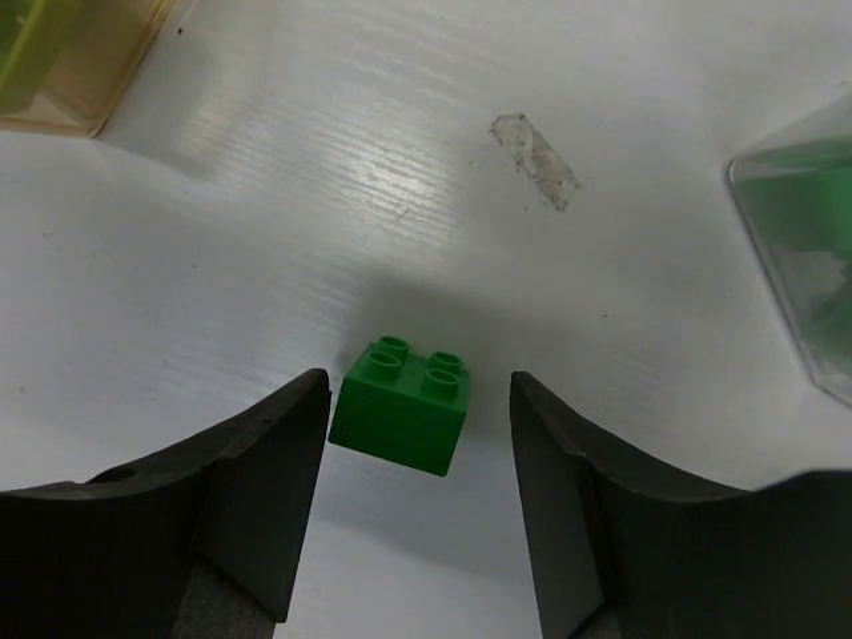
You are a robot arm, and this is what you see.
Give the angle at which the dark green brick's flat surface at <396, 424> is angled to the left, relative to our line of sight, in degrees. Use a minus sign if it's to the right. 11
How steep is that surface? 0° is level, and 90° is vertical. 1 degree
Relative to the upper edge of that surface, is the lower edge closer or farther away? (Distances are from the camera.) Farther away
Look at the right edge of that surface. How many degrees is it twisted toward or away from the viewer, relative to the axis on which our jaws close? Toward by 6 degrees
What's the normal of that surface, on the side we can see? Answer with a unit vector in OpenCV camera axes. x=-0.13, y=0.22, z=-0.97
